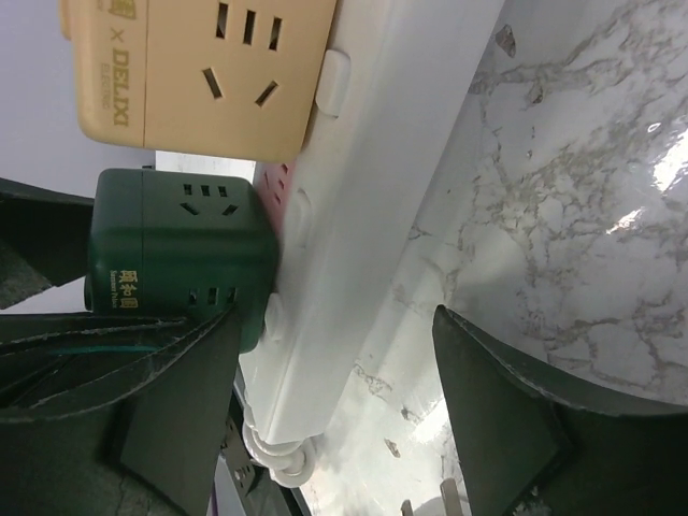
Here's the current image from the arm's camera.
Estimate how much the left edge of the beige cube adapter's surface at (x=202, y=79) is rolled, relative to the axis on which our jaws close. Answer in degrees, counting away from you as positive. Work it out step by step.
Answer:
Normal (right, down, forward): x=0.27, y=0.57, z=-0.77
Line between the fingertips: x=1.00, y=-0.01, z=0.01
Result: -15
